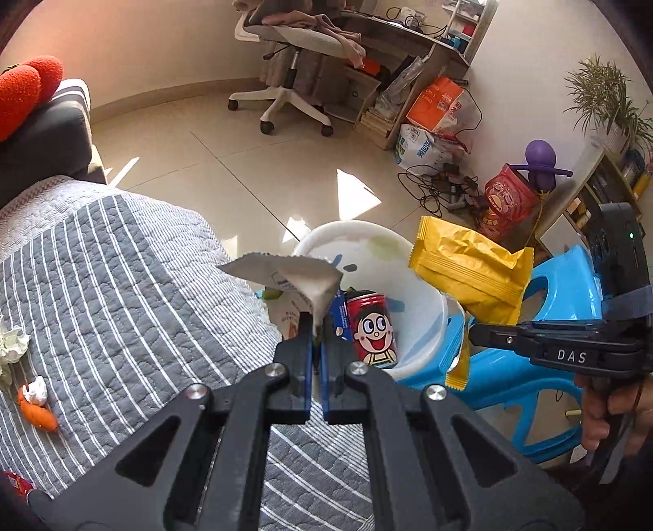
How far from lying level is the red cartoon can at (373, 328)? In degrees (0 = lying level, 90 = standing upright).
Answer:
10°
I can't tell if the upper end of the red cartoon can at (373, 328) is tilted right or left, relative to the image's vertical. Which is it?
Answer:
left
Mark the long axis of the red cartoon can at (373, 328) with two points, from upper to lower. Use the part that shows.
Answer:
(361, 288) and (383, 369)
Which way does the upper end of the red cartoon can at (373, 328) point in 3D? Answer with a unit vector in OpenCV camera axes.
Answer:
(-0.24, -0.91, 0.34)
